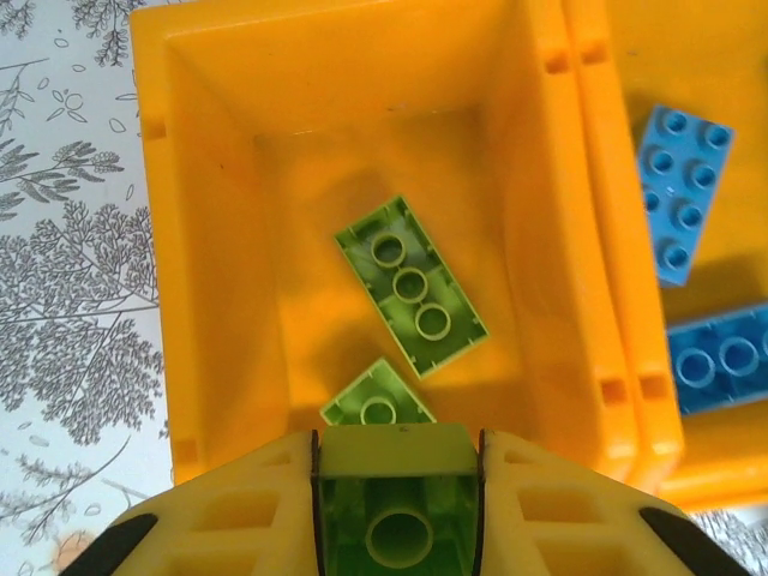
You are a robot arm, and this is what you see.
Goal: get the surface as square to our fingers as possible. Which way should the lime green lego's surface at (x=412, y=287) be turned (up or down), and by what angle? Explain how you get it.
Normal (right, down, forward): (-0.08, -0.09, -0.99)
Fingers: (0.01, -0.43, 0.90)
Result: Turn it 31° down
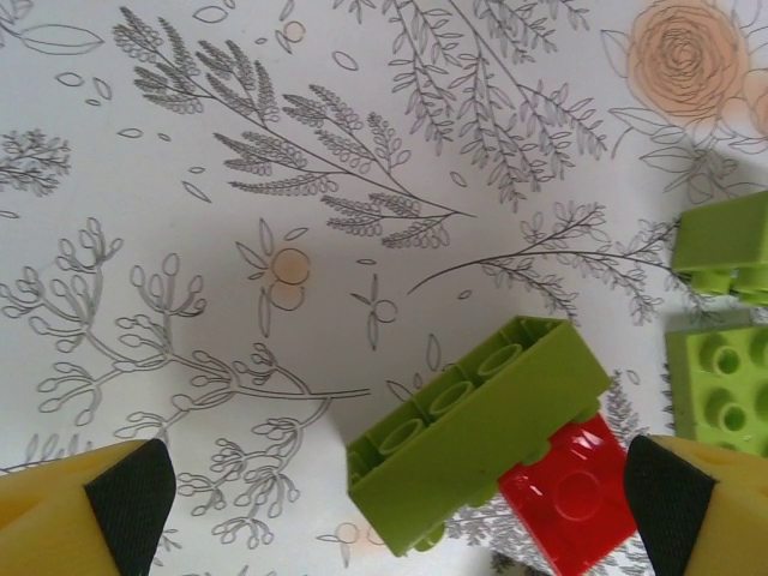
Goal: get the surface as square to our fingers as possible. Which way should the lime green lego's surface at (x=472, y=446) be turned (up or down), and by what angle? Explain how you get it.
Normal (right, down, forward): (0.06, 0.03, -1.00)
Fingers: (0.01, -0.43, 0.90)
Result: Turn it 24° down
